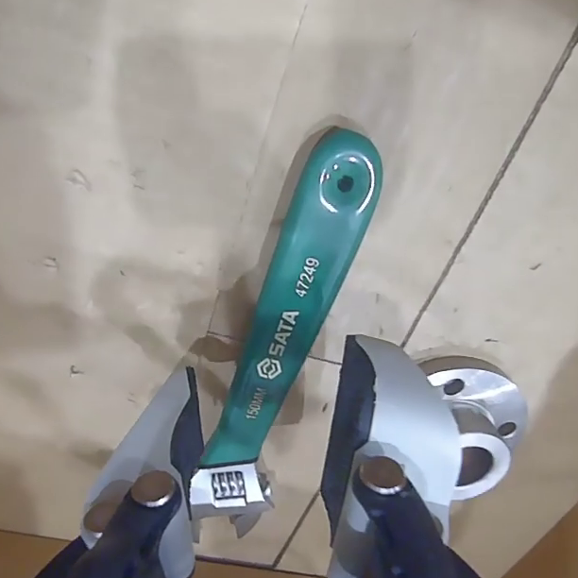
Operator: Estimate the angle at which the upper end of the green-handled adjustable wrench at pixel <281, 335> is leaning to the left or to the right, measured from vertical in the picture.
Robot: 22° right
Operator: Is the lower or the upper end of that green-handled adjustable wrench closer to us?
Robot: upper
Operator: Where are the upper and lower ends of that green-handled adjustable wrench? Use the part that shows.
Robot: <360, 134> and <206, 524>
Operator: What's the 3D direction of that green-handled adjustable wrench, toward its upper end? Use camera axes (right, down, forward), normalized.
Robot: (0.34, -0.87, -0.37)
